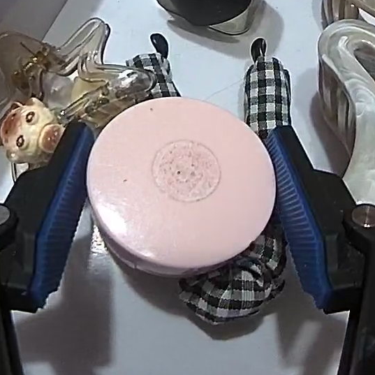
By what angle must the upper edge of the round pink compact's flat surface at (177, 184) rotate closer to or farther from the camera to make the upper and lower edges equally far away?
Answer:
Turn it 14° closer to the camera
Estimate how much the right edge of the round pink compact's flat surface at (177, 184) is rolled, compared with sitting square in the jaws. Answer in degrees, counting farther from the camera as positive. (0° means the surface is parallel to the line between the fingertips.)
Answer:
6
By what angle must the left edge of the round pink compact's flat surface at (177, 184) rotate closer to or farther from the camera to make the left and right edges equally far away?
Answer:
Turn it 7° farther from the camera
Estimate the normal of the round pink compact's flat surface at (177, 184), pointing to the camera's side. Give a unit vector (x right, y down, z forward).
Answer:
(0.14, -0.23, -0.96)
